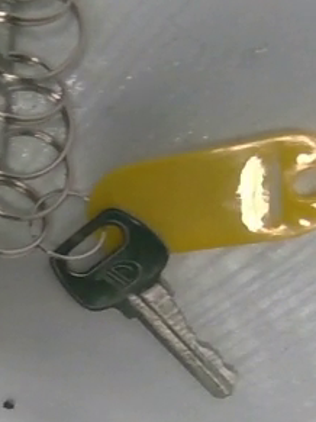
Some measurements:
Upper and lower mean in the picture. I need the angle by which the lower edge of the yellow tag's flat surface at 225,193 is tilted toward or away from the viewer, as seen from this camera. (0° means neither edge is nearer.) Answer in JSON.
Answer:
{"direction": "away", "degrees": 5}
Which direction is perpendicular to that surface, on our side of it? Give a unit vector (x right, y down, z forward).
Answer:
(0.05, 0.10, -0.99)
